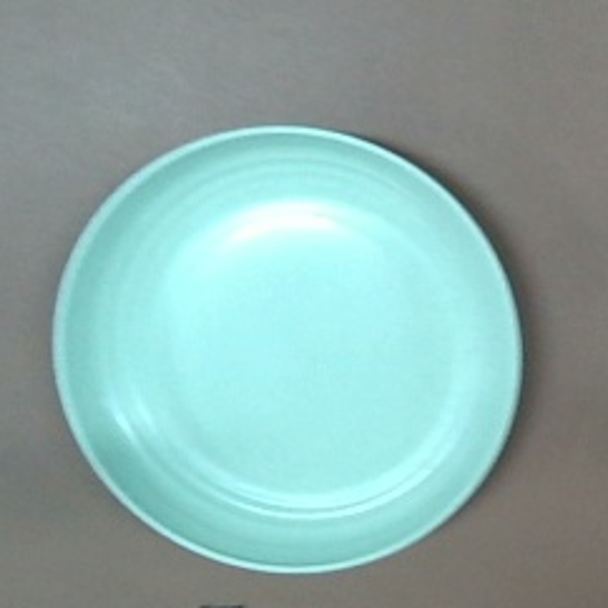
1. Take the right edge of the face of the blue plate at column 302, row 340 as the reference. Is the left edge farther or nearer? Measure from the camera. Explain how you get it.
Normal (right, down, forward): x=-0.22, y=0.16, z=-0.96
Result: Farther
